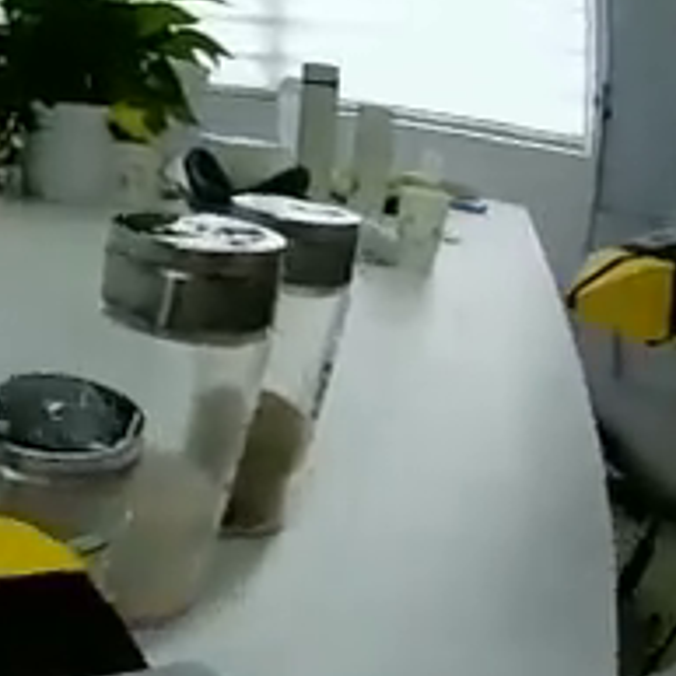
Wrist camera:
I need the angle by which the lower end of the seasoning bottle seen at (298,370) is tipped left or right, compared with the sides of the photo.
left by 15°
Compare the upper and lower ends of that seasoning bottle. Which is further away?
lower
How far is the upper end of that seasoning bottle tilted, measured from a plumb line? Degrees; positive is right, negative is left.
0
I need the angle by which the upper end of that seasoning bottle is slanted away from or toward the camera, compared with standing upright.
away by 1°
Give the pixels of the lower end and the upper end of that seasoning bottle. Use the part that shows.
(245,535) and (332,201)
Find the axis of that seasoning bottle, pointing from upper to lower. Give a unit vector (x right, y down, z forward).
[-0.22, 0.94, 0.26]
